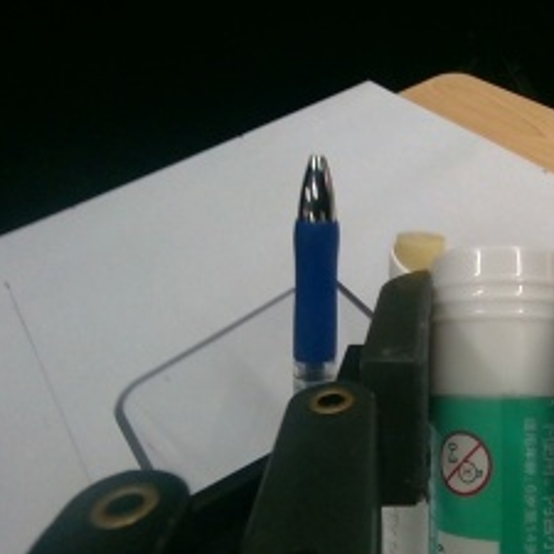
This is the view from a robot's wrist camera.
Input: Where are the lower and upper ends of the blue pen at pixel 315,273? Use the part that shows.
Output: 312,389 and 319,156
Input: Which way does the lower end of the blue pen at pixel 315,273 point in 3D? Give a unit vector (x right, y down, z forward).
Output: [-0.01, 0.97, 0.23]
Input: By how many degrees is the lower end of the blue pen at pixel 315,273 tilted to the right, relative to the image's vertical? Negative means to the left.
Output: -2
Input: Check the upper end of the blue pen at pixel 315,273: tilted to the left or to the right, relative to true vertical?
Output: To the right
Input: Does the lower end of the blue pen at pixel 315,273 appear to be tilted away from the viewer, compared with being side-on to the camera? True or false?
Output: True
